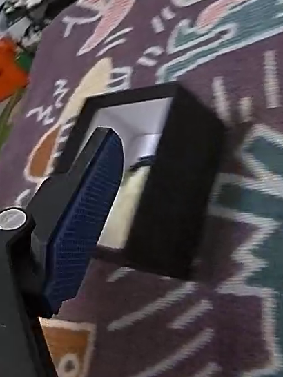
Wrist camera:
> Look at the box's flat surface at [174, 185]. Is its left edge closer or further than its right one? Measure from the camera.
Closer.
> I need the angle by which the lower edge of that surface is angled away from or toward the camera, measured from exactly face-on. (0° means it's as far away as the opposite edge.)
1° toward.
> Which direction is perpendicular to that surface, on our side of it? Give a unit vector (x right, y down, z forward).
[0.68, 0.01, -0.74]
